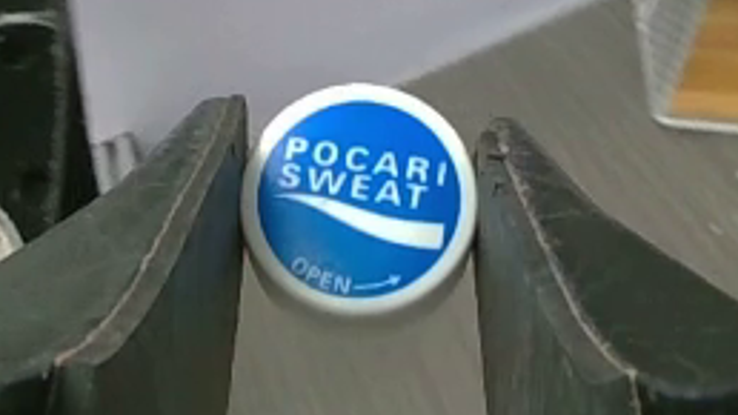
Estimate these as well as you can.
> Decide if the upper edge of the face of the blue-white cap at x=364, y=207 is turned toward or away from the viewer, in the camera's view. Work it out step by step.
Normal (right, down, forward): [0.02, -0.24, -0.97]
Result: Away from the viewer.
